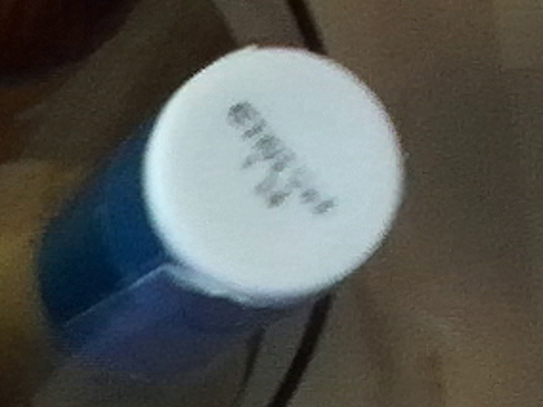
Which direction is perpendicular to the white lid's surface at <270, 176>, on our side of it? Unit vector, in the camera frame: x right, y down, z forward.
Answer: (0.37, -0.32, -0.87)
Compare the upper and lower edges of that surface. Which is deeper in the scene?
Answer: The upper edge.
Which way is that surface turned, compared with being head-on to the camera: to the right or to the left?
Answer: Right.
